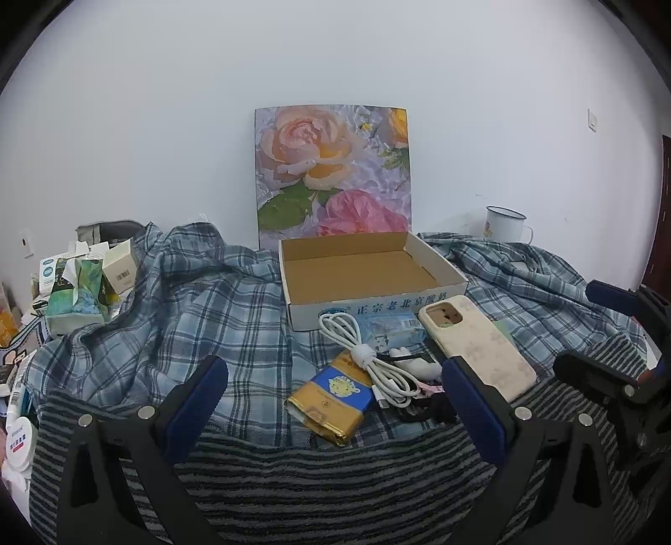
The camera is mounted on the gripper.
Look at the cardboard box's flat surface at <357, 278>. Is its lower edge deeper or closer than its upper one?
closer
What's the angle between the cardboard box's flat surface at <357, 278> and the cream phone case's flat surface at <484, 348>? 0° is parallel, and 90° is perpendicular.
7°
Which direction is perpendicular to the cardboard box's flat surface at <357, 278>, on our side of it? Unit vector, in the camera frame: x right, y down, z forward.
(0.02, -0.86, -0.51)
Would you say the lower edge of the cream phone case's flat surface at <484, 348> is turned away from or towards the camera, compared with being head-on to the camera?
towards the camera
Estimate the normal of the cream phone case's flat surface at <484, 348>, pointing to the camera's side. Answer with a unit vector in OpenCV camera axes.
(-0.09, -0.83, -0.55)
